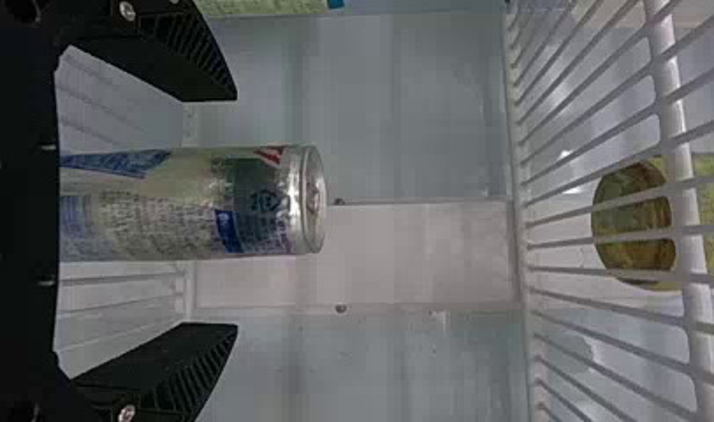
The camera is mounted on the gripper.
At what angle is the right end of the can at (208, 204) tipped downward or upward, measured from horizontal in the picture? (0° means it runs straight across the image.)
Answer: 1 deg upward.
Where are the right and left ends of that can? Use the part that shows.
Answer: (326, 202) and (57, 206)
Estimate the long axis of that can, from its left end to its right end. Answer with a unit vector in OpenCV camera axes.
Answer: x=1.00, y=-0.01, z=-0.02
